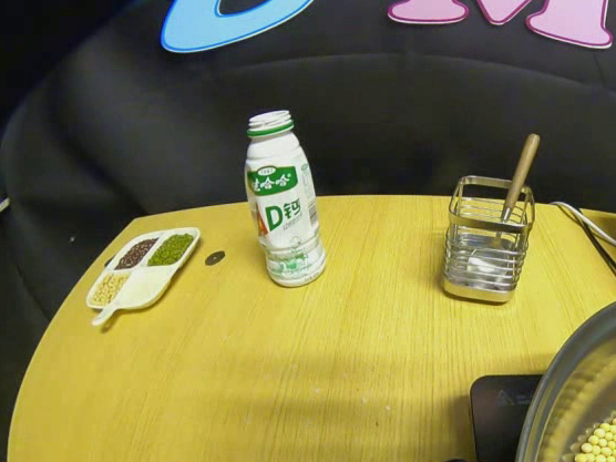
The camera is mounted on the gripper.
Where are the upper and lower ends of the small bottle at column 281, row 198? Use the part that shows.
column 272, row 111 and column 301, row 284
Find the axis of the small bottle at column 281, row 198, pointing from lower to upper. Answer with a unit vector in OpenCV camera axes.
[-0.17, -0.90, -0.40]
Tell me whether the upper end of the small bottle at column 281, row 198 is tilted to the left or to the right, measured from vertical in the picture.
Left
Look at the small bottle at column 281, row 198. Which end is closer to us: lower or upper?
Upper
